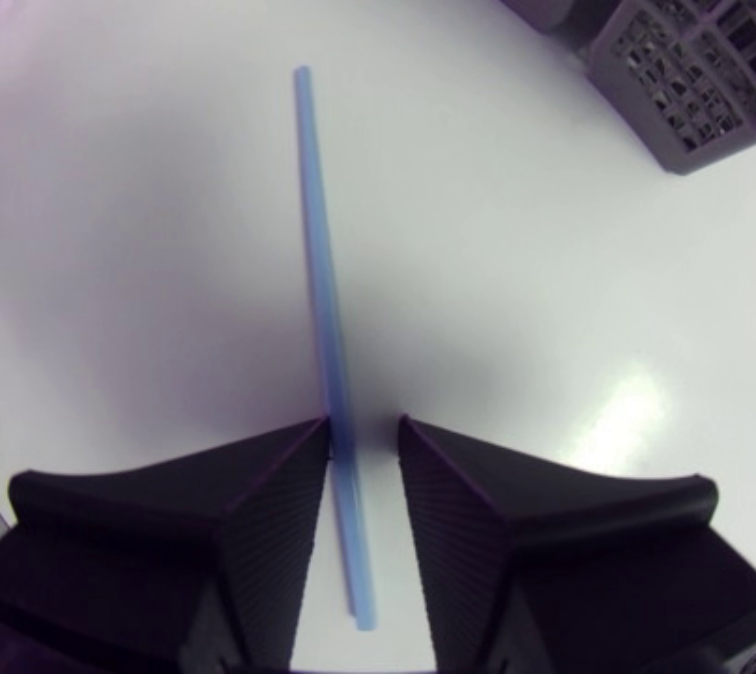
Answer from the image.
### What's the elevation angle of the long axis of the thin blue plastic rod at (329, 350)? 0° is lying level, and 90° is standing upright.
1 degree

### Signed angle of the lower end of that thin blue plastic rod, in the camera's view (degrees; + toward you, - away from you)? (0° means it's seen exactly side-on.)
-7

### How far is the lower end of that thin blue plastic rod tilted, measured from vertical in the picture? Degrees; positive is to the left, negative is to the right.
-7

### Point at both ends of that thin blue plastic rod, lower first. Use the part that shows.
(369, 630) and (304, 67)

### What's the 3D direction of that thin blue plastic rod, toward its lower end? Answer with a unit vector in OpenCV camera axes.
x=0.11, y=0.99, z=0.06

